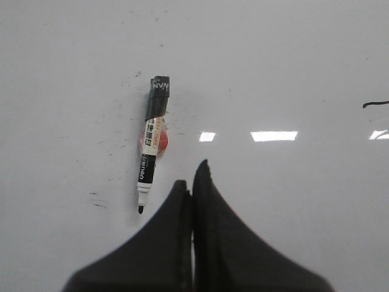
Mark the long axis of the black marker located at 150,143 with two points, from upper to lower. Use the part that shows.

161,75 and 139,213

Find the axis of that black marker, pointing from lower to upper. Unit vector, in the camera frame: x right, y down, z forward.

x=0.15, y=-0.99, z=0.00

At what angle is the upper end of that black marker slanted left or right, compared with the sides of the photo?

Right by 9°.

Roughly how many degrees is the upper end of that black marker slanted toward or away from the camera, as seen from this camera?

Toward by 1°.

